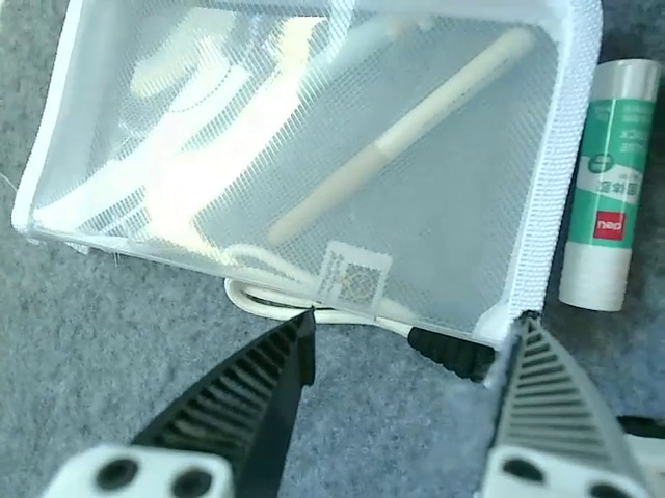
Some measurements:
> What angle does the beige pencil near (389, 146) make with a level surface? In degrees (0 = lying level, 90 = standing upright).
6 degrees
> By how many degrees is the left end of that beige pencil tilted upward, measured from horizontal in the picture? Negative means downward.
-39
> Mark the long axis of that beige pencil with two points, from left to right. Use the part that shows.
(269, 241) and (531, 32)
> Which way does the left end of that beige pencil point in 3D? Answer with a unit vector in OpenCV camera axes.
x=-0.77, y=0.59, z=0.23
